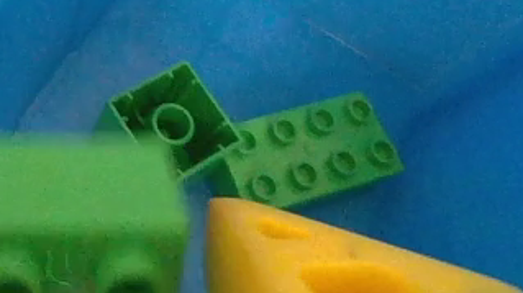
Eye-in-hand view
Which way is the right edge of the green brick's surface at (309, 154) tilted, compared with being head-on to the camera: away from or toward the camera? Away
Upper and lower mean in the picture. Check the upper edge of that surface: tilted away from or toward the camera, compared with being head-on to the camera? Away
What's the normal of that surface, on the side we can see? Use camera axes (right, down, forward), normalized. (0.39, -0.28, -0.88)
